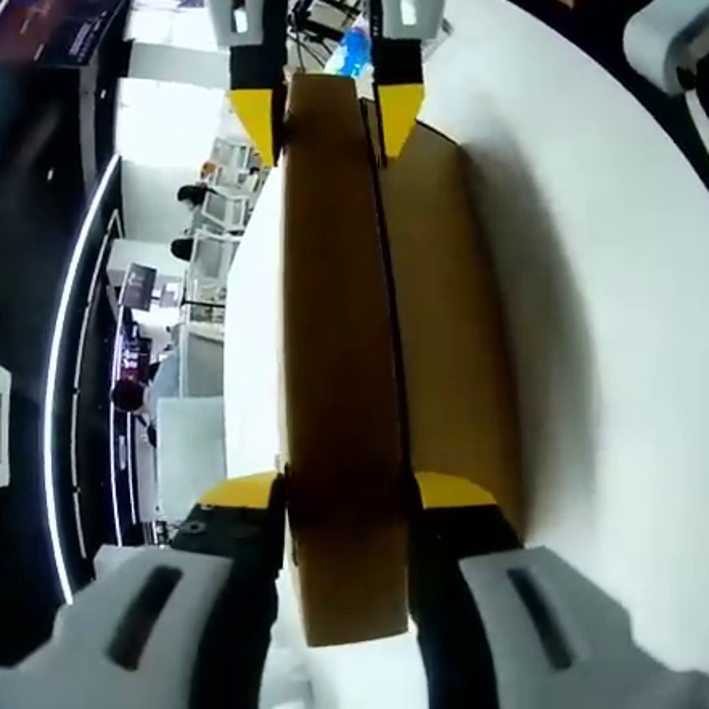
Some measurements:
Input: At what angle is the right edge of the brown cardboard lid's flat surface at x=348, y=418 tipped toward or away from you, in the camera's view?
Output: away by 5 degrees
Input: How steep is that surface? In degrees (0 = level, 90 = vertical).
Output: 65 degrees
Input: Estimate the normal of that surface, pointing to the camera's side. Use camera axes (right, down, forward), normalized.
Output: [0.11, -0.19, -0.98]
